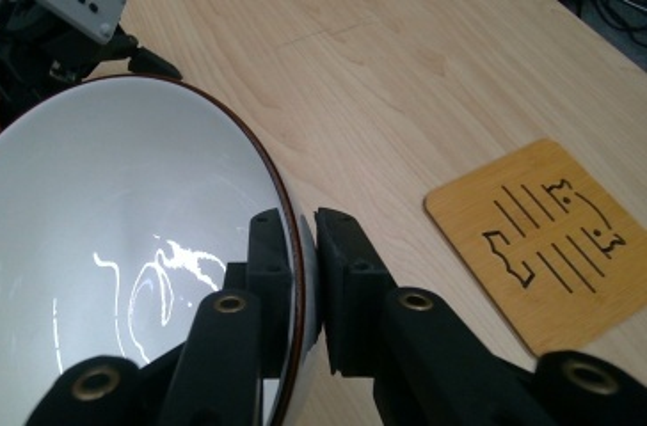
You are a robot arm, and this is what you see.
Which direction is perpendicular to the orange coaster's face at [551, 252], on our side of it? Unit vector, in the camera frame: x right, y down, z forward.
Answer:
[0.15, -0.44, -0.89]
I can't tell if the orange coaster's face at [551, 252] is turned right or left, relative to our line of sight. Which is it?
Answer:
right
